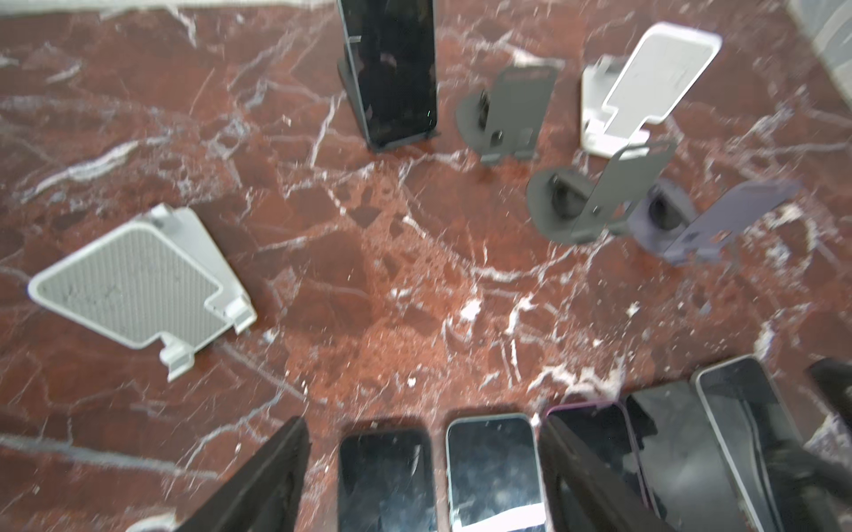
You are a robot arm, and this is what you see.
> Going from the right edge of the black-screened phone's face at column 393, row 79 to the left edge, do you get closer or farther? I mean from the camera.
Closer
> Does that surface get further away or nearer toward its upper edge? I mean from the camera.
Nearer
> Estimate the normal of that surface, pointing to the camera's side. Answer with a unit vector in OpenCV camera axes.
(0.38, 0.71, -0.60)
